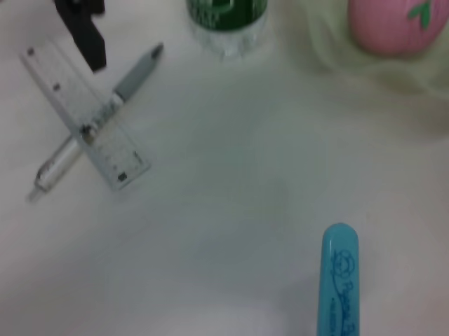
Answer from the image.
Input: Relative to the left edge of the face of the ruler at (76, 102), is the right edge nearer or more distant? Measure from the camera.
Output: Nearer
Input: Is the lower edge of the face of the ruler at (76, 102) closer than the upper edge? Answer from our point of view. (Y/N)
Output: Y
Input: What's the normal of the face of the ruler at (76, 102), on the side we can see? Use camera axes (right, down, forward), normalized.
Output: x=-0.07, y=-0.41, z=-0.91
